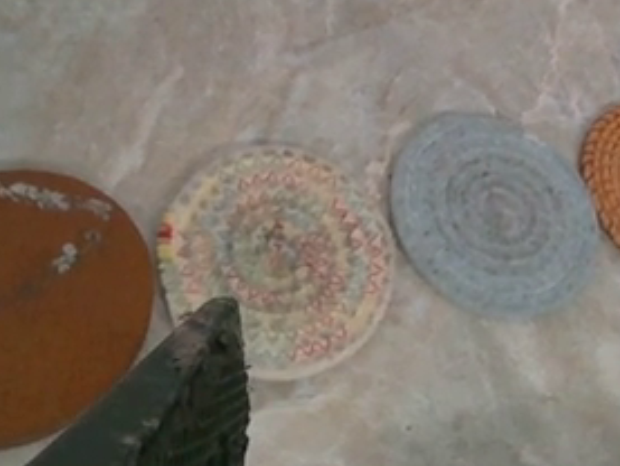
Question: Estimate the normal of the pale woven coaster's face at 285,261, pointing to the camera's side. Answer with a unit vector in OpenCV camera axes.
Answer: (0.17, -0.39, -0.90)

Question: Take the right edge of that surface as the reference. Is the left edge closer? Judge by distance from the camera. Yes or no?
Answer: yes

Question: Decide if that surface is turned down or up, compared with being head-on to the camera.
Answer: up

